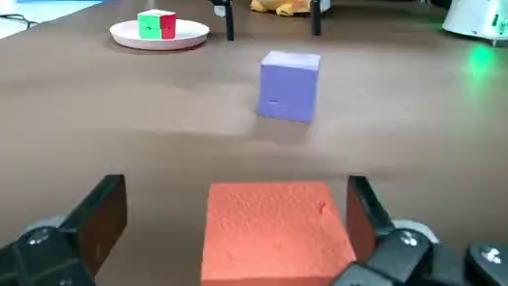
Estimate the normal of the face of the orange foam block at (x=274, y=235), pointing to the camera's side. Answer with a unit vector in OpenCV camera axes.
x=0.04, y=-0.88, z=-0.48
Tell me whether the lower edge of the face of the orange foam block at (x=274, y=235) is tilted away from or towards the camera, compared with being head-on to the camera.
Towards the camera
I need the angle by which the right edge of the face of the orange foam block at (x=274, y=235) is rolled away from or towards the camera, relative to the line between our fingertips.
Away from the camera by 3 degrees
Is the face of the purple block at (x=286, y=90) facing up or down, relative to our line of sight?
Down
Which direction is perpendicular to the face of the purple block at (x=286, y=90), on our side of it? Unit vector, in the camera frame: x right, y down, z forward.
x=-0.19, y=0.50, z=-0.85
